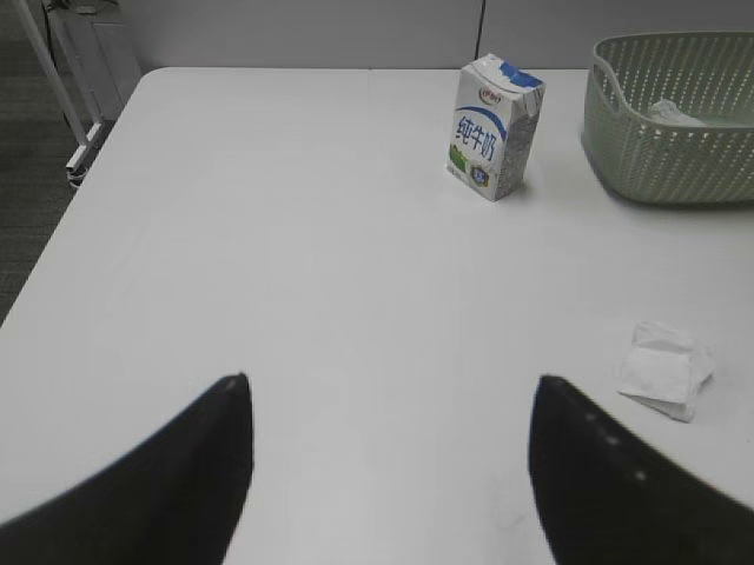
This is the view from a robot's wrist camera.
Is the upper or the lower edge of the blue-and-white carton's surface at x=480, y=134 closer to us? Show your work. Normal (right, down, forward): [-0.82, 0.38, -0.43]
Result: the upper edge
